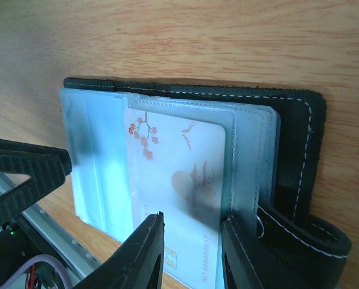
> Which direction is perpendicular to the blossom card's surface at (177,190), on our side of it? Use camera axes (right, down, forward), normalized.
[-0.63, 0.25, -0.74]
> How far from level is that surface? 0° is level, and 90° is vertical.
2°.
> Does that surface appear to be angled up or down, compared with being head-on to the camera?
Down.
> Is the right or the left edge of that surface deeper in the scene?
Left.
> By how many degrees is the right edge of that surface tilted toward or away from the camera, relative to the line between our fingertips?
Toward by 36°.
